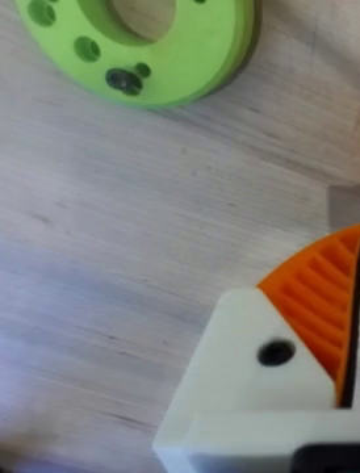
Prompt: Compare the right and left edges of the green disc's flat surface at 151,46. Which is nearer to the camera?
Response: right

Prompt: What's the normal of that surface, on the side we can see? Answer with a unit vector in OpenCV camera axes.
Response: x=-0.39, y=0.39, z=-0.83

